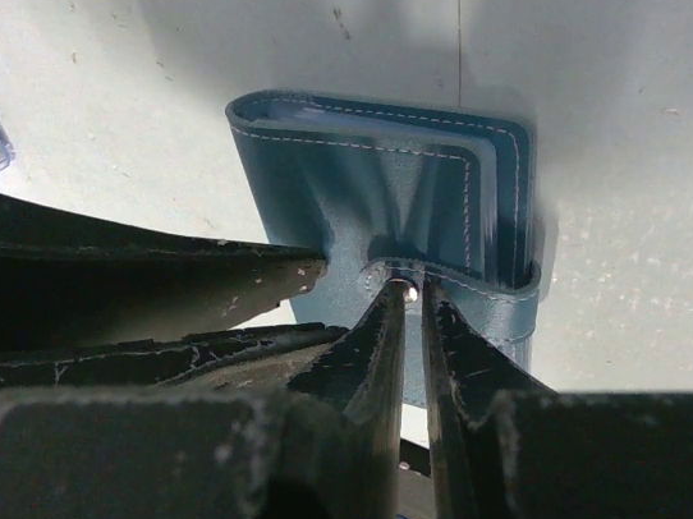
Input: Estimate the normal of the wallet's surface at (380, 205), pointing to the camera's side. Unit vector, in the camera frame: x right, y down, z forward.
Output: [-0.49, 0.62, -0.62]
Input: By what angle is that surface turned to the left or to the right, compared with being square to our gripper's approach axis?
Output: Left by 24°
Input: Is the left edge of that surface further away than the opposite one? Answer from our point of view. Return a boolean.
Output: True
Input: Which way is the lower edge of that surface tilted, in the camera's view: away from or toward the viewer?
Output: Away
